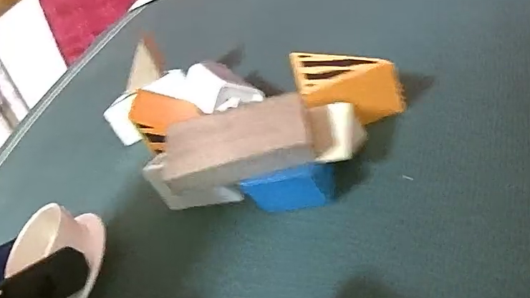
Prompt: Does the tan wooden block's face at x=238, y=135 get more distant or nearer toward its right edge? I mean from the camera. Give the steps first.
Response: Normal (right, down, forward): [-0.26, -0.54, -0.80]
Result: nearer

